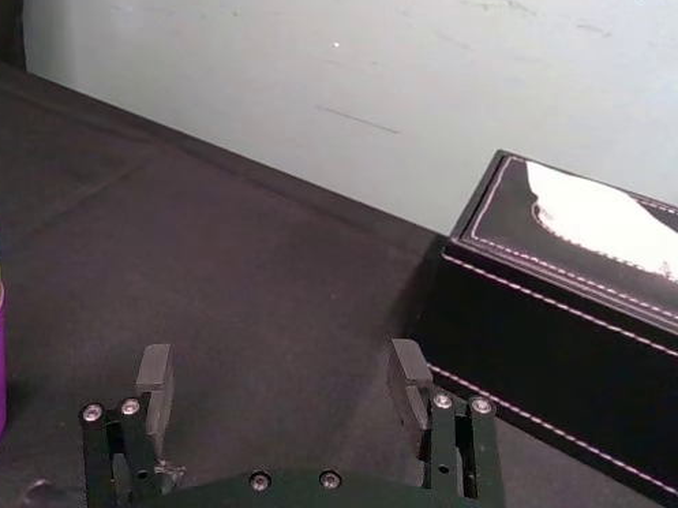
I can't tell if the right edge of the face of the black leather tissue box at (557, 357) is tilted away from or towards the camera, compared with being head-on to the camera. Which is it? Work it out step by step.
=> Normal (right, down, forward): (-0.41, 0.51, -0.76)
Result: Towards the camera
